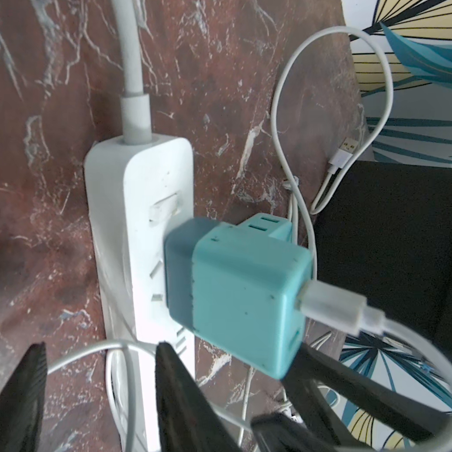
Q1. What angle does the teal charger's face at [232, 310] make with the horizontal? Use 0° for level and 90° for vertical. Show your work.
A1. Normal (right, down, forward): x=-0.42, y=0.38, z=-0.82
Up: x=0.85, y=0.27, z=-0.44
Result: 84°.

